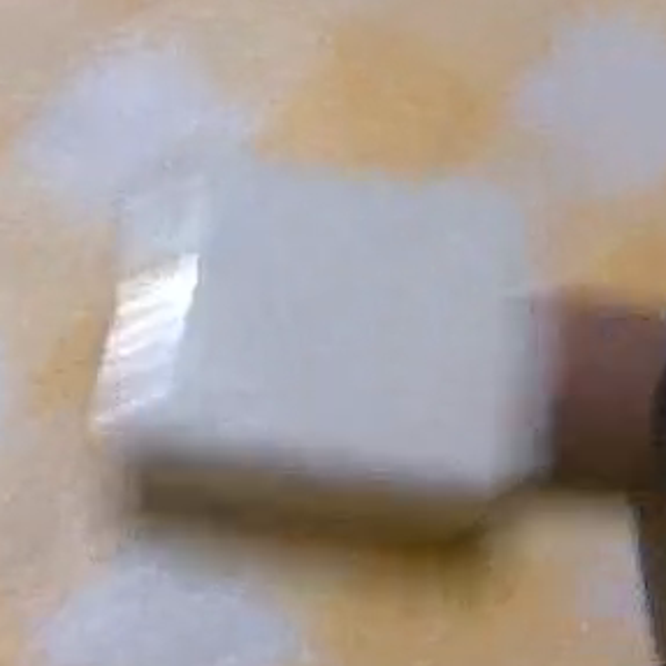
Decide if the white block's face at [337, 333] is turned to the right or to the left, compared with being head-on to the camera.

To the right

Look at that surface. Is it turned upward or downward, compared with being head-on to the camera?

Upward

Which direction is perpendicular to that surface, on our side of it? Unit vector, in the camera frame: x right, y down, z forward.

x=0.13, y=-0.41, z=-0.90

